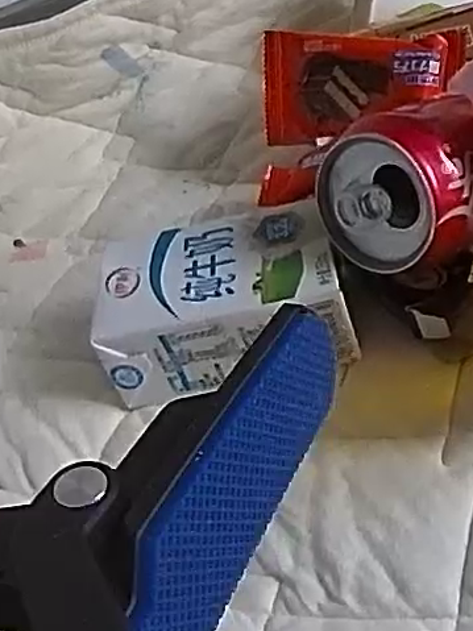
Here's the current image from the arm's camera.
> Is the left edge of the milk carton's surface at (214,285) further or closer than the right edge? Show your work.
Normal (right, down, forward): x=-0.29, y=-0.72, z=-0.64
Result: Further
